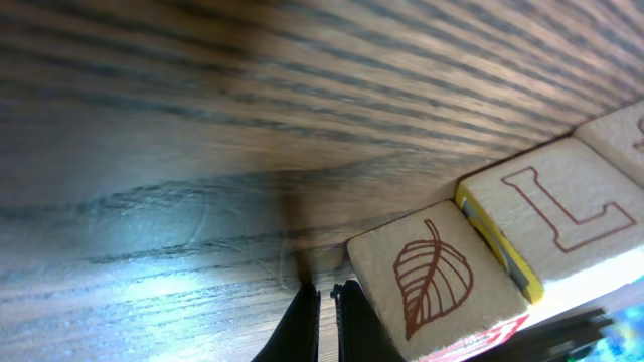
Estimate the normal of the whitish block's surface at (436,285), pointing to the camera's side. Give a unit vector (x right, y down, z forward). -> x=-0.22, y=-0.60, z=-0.77
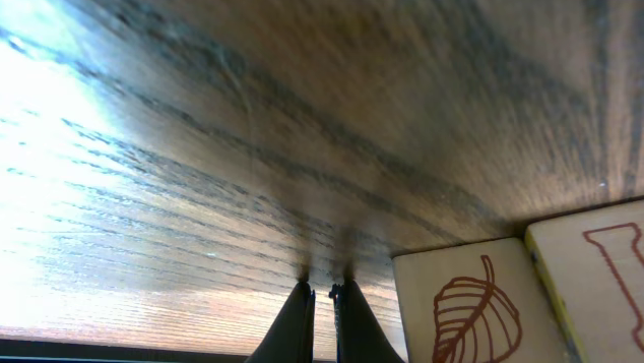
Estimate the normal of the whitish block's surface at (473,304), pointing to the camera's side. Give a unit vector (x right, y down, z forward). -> x=-0.33, y=-0.54, z=-0.78
